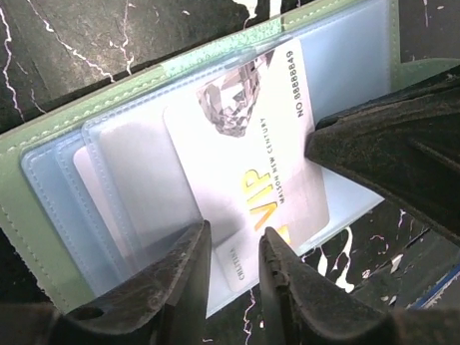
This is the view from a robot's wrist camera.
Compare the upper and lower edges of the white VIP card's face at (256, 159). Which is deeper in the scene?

Lower

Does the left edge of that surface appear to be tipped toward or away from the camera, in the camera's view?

Toward

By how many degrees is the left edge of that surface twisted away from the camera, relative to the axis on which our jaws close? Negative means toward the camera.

-34

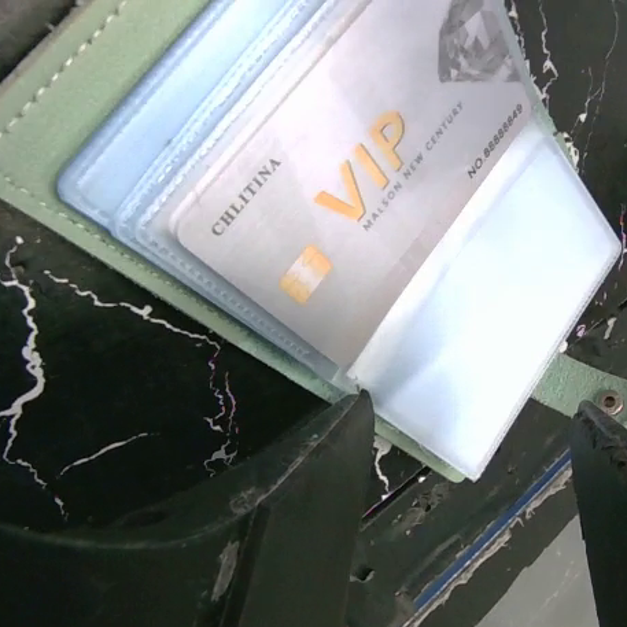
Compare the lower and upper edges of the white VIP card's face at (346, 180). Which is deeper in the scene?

Lower

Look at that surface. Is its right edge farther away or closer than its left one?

Farther away

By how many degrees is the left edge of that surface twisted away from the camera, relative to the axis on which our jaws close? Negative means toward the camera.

-48

